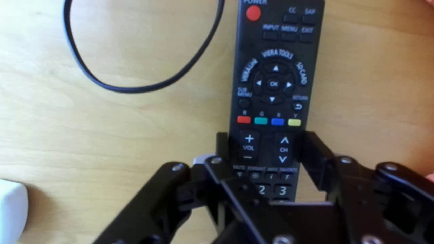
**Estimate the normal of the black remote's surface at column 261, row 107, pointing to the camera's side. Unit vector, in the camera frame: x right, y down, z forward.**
(-0.01, 0.25, -0.97)

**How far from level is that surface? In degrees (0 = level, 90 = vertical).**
1°

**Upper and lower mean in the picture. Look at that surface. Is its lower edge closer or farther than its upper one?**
Farther

